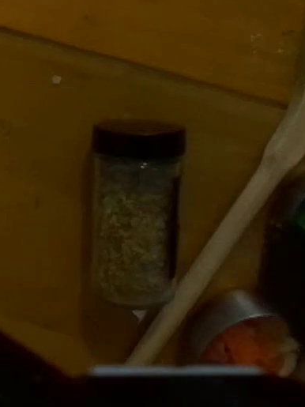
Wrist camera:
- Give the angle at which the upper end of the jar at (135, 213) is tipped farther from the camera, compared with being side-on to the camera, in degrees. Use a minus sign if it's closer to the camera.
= -20
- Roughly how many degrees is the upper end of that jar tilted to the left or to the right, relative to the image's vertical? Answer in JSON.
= {"direction": "right", "degrees": 4}
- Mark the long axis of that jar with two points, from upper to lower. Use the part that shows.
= (142, 120) and (128, 307)
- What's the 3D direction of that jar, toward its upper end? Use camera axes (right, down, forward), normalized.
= (0.08, -0.95, -0.31)
